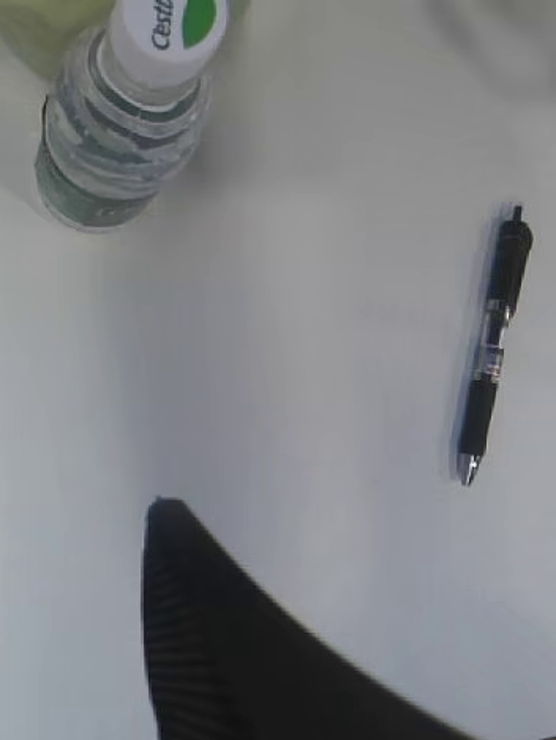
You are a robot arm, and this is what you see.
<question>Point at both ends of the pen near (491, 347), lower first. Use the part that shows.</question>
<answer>(463, 484) and (520, 205)</answer>
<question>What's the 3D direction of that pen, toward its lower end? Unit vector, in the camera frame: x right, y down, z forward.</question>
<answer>[-0.20, 0.98, -0.07]</answer>
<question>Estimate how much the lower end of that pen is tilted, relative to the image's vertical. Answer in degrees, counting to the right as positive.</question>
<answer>-12</answer>
